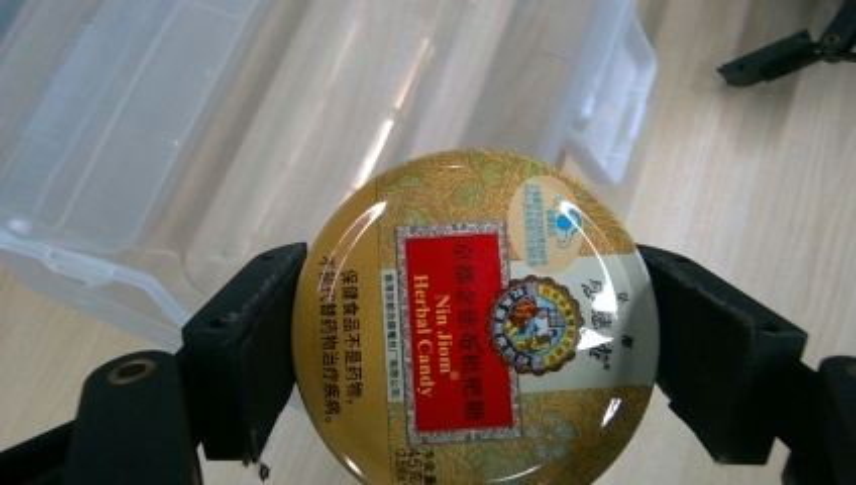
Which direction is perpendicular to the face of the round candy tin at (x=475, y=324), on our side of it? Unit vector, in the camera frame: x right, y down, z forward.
(-0.01, -0.09, -1.00)
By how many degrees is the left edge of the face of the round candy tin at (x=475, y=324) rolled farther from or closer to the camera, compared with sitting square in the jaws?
Farther from the camera by 1 degree.
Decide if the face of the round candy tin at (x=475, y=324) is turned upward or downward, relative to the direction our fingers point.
Upward.
